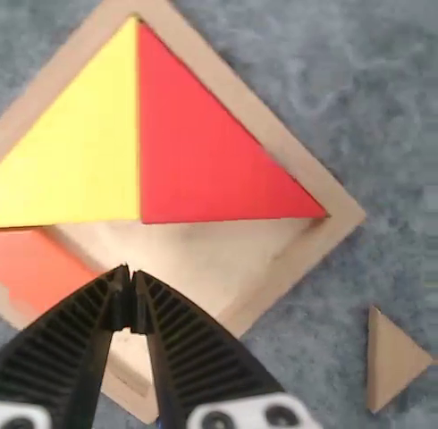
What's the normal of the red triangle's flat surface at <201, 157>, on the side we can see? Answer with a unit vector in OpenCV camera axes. x=0.21, y=0.22, z=-0.95
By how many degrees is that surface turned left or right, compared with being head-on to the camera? 10° right
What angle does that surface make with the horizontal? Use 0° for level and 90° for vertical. 1°
